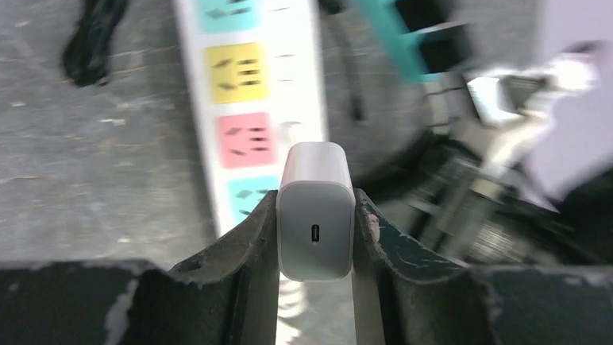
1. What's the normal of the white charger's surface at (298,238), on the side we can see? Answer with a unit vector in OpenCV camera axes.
(-0.02, 0.34, -0.94)
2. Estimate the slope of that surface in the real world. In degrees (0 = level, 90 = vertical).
39 deg
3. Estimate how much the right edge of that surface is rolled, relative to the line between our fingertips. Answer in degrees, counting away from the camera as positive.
1
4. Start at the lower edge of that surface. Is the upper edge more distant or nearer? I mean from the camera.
nearer
